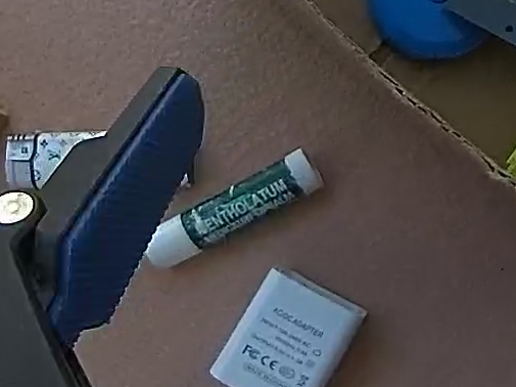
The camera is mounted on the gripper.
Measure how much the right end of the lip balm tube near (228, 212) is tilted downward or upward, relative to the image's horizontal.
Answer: 28 degrees up
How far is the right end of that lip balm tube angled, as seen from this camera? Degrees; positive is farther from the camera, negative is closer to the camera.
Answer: -13
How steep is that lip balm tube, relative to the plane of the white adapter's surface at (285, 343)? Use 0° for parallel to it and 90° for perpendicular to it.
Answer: 3 degrees
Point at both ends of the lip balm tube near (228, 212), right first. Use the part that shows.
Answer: (313, 164) and (143, 256)
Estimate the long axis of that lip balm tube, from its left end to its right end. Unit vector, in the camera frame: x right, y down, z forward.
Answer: (0.85, -0.50, -0.17)
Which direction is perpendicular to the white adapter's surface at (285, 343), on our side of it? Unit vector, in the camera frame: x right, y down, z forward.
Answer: (-0.19, -0.08, -0.98)
